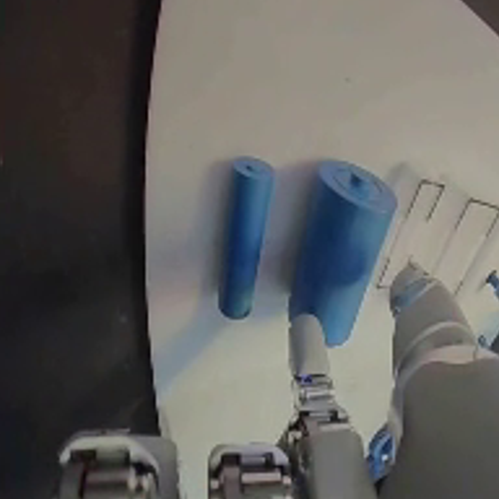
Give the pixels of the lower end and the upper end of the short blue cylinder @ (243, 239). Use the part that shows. (233, 318) and (257, 159)
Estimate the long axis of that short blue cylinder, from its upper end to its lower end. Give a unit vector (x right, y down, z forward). x=-0.15, y=0.84, z=0.53
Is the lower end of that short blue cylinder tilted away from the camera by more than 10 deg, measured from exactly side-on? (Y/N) Y
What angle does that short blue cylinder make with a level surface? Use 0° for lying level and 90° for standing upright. 0 deg.
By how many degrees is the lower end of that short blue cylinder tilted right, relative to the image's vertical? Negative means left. -9
